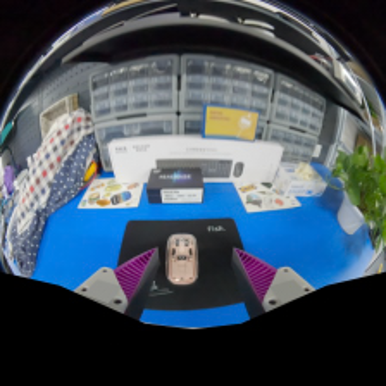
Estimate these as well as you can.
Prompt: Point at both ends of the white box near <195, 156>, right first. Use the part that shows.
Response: <281, 166> and <109, 155>

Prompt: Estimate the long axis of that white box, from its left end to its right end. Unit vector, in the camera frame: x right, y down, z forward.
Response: [0.99, 0.03, 0.10]

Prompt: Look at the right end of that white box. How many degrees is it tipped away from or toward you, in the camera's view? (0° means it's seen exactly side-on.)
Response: 9° away.

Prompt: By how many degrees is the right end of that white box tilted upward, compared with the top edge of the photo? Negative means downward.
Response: -3

